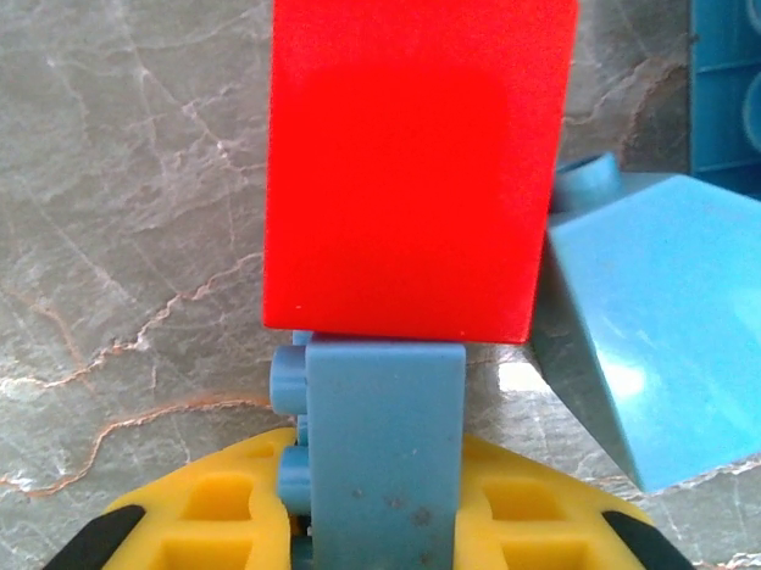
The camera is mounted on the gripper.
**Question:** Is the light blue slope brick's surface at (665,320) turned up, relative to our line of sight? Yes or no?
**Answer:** No.

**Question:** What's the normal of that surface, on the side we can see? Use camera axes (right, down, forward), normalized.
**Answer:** [0.05, 0.24, -0.97]

